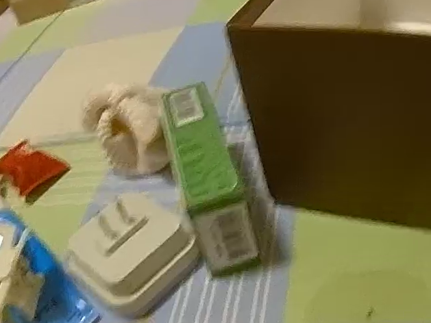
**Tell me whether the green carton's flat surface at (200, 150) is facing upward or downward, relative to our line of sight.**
upward

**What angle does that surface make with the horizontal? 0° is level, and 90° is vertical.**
2 deg

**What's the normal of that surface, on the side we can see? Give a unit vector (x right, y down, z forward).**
x=-0.26, y=-0.75, z=-0.61

